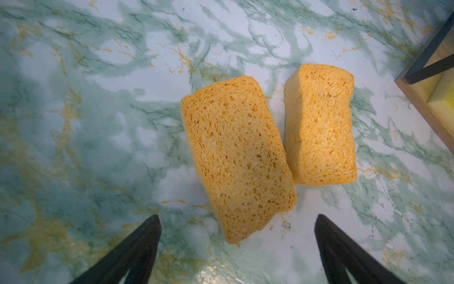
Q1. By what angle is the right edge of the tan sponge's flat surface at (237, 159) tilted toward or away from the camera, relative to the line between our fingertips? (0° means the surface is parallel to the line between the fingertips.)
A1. 11° away

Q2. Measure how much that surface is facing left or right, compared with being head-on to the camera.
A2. 12° right

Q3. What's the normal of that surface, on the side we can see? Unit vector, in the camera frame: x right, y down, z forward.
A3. (0.14, -0.15, -0.98)

